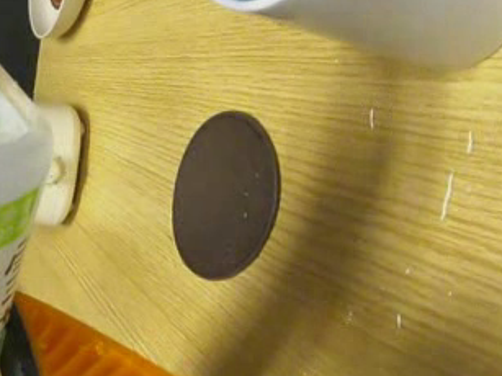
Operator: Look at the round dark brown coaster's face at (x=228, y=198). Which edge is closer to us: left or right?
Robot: the right edge
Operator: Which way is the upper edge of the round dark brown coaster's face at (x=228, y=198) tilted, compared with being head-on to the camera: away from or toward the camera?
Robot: away from the camera
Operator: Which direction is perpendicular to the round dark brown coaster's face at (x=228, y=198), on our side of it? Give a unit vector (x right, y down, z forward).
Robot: [-0.77, -0.09, -0.63]
